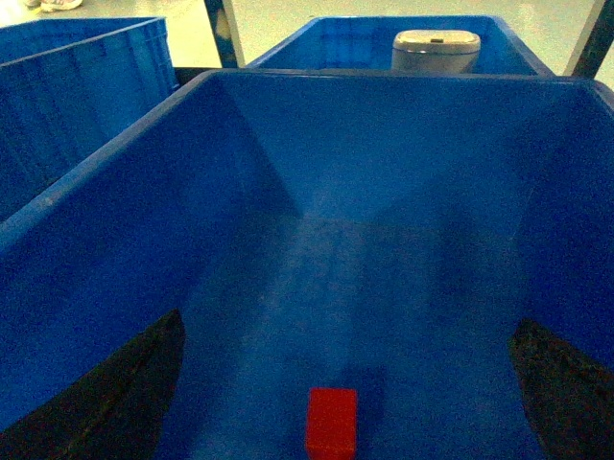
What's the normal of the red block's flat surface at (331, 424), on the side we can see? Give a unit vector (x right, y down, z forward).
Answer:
x=-0.08, y=-0.78, z=-0.62
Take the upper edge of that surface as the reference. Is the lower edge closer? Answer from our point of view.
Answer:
yep
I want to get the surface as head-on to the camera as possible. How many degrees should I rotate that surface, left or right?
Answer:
turn it 2 deg right
